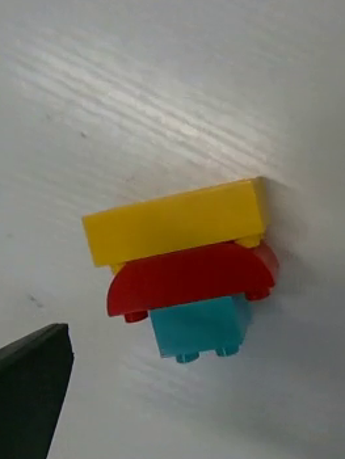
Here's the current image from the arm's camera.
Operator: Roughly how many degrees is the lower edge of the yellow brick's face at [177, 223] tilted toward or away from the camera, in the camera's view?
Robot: Away from the camera by 5°.
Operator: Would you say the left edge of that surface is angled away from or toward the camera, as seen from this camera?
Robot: Away from the camera.
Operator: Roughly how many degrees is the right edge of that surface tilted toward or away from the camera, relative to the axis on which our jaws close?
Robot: Toward the camera by 8°.
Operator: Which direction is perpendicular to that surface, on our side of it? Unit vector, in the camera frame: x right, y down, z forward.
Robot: x=-0.26, y=0.10, z=-0.96
